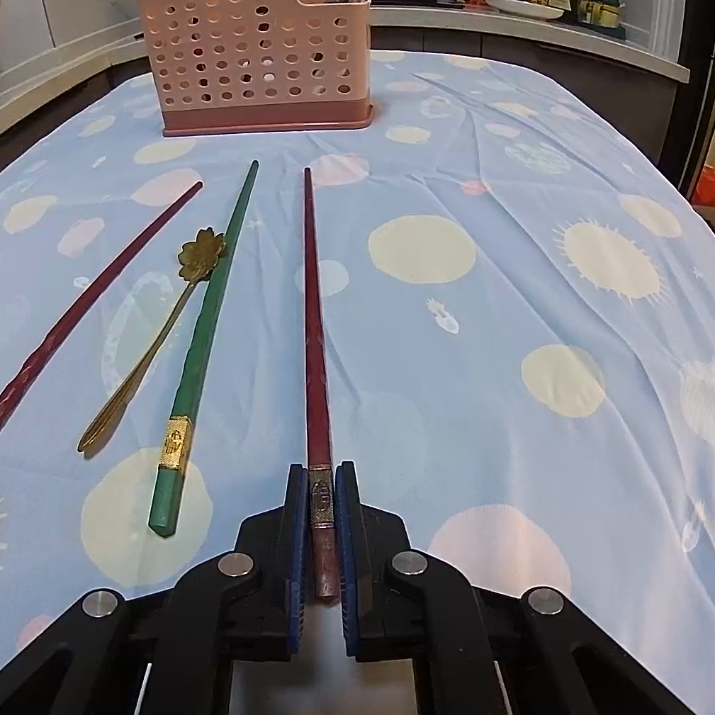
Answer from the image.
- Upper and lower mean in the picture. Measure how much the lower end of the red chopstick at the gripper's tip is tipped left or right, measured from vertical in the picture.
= 2° right
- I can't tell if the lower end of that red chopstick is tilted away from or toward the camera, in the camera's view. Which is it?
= toward
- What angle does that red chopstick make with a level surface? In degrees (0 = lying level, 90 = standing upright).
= 1°
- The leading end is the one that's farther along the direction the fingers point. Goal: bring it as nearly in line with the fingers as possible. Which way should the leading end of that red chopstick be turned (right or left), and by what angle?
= turn it 3° right
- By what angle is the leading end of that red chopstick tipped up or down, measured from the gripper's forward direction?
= 35° up
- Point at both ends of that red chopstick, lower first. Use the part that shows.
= x=326, y=602 and x=307, y=168
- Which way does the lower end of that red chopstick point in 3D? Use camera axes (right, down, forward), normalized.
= (0.09, 0.75, -0.66)
